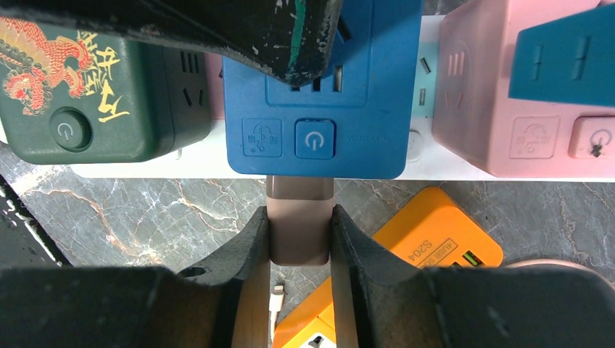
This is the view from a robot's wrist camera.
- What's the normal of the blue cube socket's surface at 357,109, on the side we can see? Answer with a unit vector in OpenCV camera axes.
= x=-0.06, y=0.26, z=-0.96
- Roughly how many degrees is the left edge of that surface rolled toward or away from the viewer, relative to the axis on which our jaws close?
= 4° away from the viewer.
